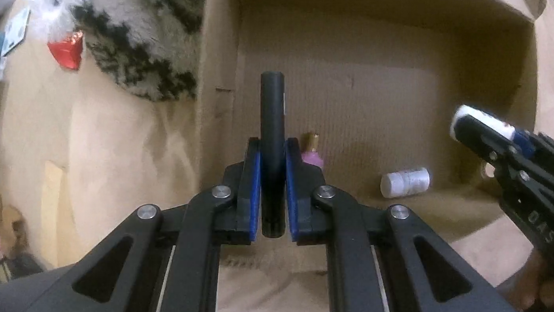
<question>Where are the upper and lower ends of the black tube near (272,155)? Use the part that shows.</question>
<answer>(273,72) and (272,237)</answer>
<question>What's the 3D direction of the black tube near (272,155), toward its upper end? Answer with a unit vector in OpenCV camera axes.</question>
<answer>x=0.01, y=-0.99, z=-0.15</answer>
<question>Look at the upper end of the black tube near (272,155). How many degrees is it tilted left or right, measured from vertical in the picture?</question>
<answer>0°.</answer>
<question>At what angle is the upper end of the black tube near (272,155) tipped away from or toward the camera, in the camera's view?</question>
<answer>Toward by 9°.</answer>
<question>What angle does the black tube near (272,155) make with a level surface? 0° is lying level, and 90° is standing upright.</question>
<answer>13°.</answer>
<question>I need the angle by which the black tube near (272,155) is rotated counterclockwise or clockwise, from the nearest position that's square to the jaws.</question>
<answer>0°.</answer>
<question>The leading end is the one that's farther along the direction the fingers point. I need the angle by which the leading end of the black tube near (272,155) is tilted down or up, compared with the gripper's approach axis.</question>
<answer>Up by 65°.</answer>
